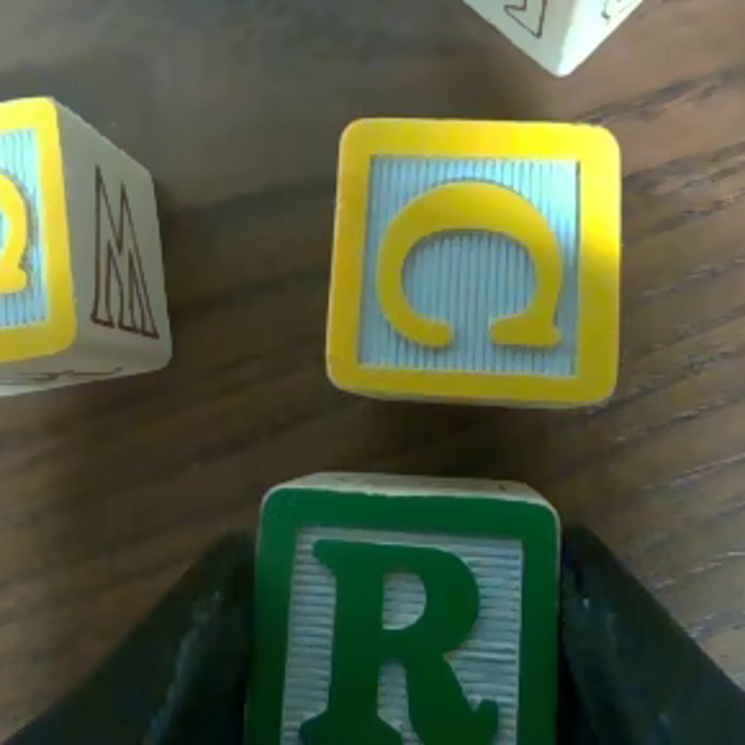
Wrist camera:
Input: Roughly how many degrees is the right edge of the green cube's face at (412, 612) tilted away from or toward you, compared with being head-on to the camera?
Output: Toward by 3°
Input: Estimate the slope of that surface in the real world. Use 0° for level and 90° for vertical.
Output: 2°
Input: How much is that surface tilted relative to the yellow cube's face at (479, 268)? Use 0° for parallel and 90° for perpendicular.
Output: 3°
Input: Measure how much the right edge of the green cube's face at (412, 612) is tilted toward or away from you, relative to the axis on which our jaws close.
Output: Toward by 5°
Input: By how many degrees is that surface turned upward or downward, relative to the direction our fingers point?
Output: Up by 38°
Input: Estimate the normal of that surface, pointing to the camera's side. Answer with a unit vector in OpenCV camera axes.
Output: (-0.10, -0.11, -0.99)
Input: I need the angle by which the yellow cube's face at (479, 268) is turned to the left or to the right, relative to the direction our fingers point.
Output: Left by 7°
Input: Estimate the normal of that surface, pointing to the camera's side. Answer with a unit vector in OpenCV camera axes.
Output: (-0.12, -0.06, -0.99)
